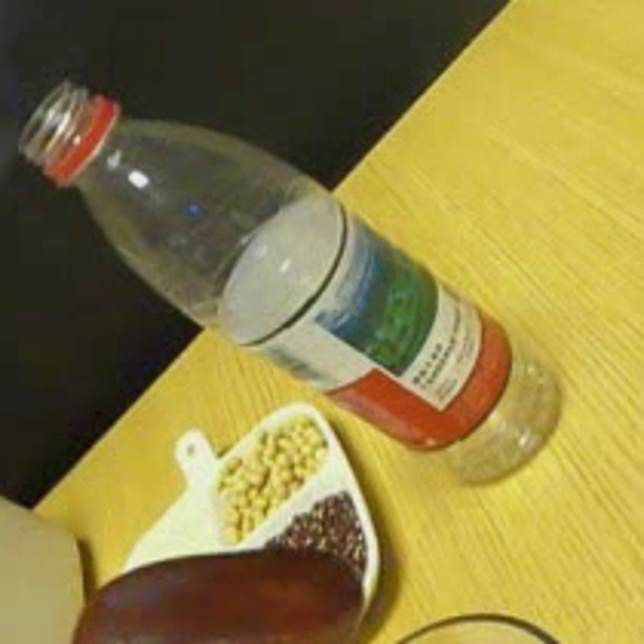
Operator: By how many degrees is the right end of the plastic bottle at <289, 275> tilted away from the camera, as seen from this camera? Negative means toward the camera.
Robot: 21
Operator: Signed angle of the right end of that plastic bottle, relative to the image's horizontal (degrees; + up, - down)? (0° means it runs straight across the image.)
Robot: -35
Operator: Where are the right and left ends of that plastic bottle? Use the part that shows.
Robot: <534, 452> and <36, 108>
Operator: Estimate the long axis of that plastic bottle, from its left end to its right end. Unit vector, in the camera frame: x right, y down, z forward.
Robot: (0.73, 0.57, 0.37)
